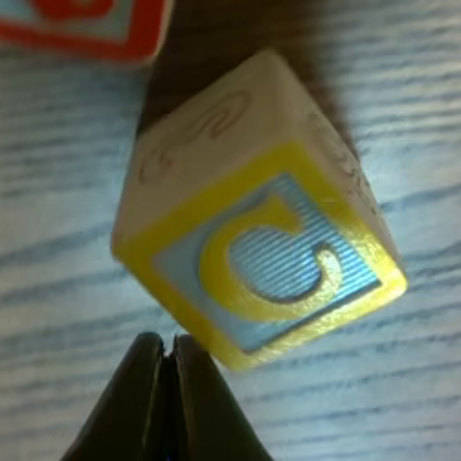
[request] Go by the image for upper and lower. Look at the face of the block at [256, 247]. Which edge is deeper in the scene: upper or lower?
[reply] the lower edge
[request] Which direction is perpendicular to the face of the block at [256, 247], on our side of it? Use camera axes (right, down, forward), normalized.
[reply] x=0.01, y=0.52, z=-0.86
